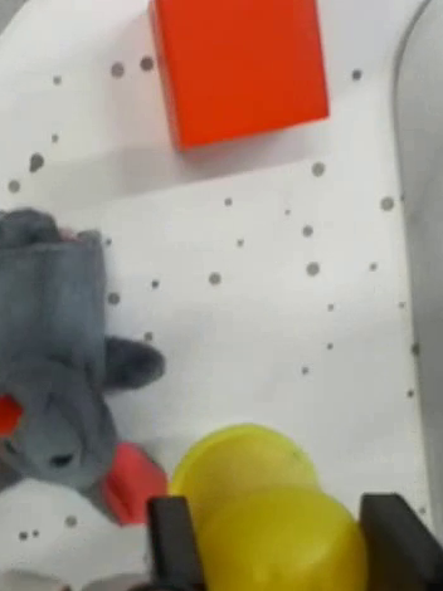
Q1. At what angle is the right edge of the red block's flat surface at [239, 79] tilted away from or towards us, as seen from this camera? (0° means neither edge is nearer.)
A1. 7° away from us.

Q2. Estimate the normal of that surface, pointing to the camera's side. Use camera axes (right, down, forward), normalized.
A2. x=0.11, y=0.19, z=-0.98

